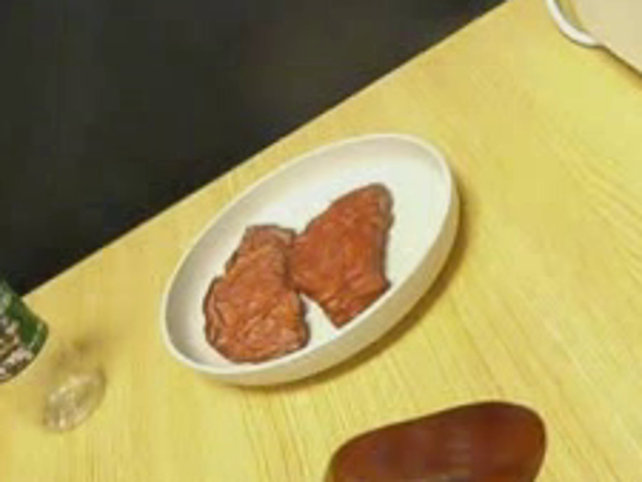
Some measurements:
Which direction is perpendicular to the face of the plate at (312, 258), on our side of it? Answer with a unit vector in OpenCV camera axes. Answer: [-0.50, -0.67, -0.55]
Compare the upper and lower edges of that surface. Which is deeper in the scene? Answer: Upper.
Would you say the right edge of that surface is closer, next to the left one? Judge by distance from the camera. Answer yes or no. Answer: Yes.
